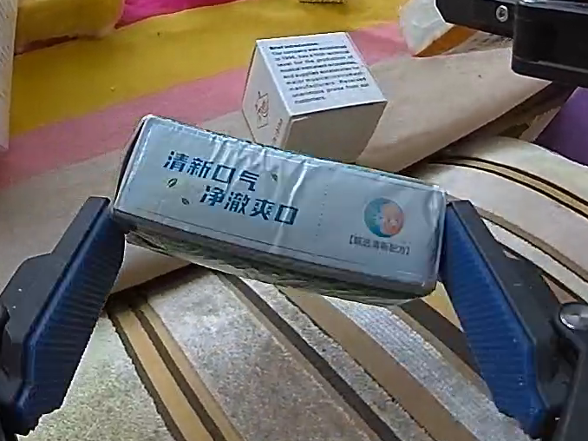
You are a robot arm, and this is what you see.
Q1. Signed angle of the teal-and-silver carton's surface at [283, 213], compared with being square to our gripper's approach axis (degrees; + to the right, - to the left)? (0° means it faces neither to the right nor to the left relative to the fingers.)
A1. 2

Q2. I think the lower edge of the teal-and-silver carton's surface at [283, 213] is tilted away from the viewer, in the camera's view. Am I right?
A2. no

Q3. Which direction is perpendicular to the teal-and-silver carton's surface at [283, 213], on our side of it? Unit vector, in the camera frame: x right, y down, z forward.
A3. [0.07, -0.18, -0.98]

